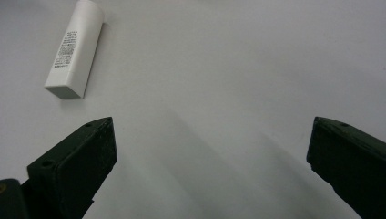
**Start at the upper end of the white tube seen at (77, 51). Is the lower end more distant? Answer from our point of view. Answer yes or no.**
no

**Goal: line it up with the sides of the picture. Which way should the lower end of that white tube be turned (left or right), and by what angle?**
turn it right by 18°

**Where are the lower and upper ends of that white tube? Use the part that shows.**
(61, 98) and (92, 2)

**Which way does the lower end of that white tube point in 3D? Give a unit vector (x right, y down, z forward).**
[0.00, 0.91, -0.42]

